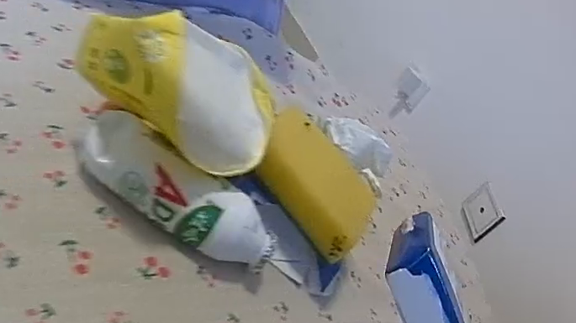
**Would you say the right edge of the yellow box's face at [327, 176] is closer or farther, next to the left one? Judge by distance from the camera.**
Farther.

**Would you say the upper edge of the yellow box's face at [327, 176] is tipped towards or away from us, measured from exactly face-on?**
Away.

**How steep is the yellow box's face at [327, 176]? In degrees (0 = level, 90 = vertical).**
9 degrees.

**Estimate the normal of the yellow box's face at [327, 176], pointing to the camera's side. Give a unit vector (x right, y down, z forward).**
[0.59, -0.56, -0.58]

